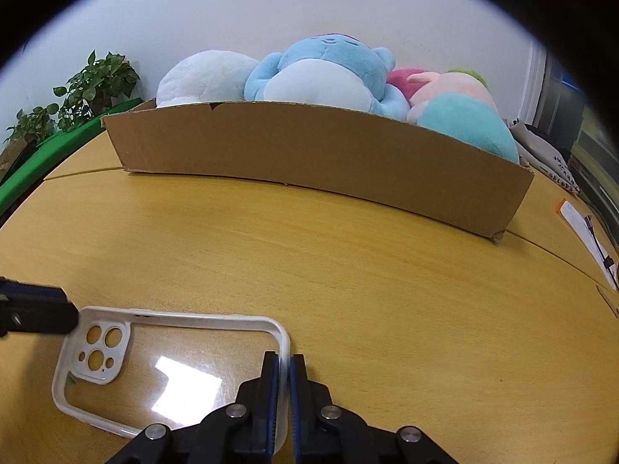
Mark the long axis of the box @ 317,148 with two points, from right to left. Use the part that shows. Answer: 523,215 and 101,151
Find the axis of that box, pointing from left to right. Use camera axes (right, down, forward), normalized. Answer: x=0.96, y=0.21, z=-0.17
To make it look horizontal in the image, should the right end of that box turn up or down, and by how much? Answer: Turn it up by 9°
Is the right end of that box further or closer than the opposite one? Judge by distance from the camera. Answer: Closer
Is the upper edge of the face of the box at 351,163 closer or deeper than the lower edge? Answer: Closer
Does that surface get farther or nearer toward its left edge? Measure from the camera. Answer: Farther
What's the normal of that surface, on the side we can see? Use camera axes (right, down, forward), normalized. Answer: x=-0.27, y=0.69, z=-0.67
